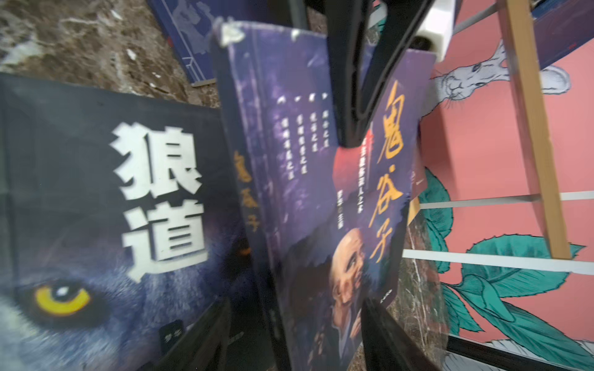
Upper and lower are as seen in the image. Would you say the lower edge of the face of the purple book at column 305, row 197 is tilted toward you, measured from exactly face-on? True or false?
false
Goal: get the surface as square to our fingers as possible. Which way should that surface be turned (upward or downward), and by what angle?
turn it 10° downward
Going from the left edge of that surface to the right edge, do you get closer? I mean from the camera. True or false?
false
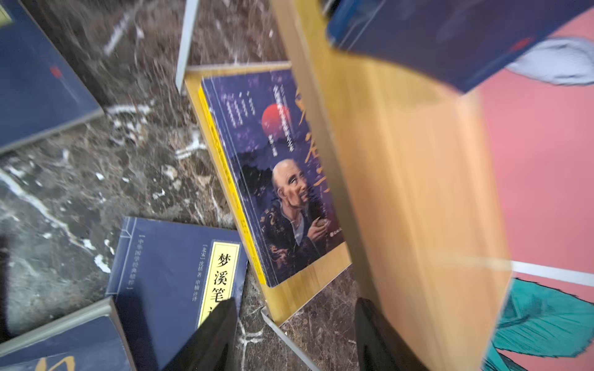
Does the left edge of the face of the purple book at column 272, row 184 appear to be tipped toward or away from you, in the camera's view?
toward me
